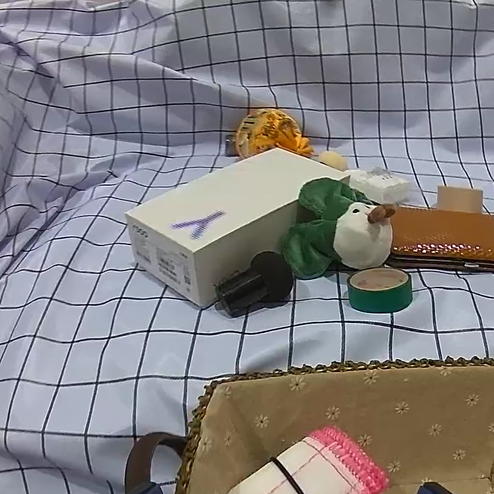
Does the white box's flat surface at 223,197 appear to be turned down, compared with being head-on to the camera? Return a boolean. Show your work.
Normal (right, down, forward): (-0.03, -0.82, -0.57)
Result: false

